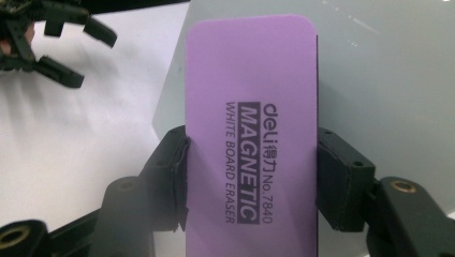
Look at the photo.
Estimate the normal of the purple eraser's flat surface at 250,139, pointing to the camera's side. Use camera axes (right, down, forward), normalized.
[-0.15, 0.00, -0.99]

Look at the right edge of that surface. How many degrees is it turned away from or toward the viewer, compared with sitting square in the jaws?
9 degrees toward

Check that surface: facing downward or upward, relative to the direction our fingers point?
Up

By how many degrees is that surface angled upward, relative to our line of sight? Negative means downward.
-3

